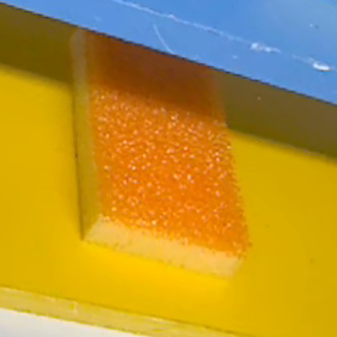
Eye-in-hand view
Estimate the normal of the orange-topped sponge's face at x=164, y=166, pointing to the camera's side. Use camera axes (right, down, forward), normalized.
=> [0.48, -0.60, -0.64]
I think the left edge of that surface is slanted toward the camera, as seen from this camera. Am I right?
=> Yes
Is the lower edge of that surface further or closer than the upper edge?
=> Closer
